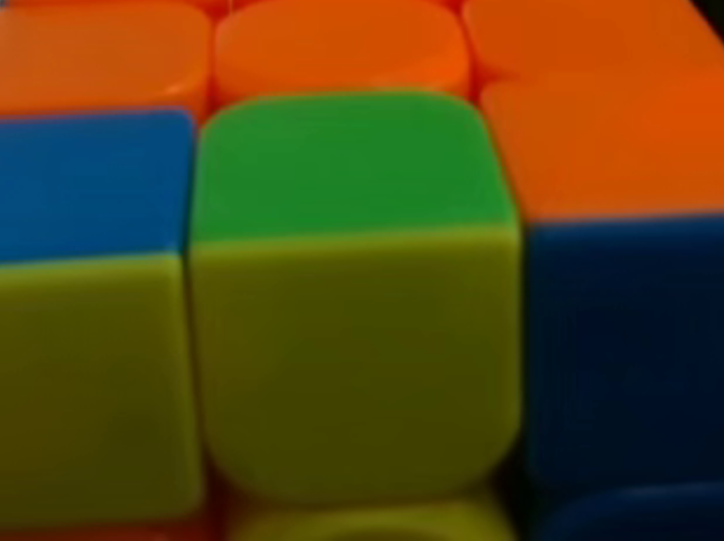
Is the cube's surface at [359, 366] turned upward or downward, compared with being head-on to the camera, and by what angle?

down by 36°

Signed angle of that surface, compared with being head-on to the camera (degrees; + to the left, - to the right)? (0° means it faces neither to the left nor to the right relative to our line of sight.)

-4

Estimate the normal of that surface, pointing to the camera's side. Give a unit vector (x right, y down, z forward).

x=0.06, y=0.54, z=-0.84

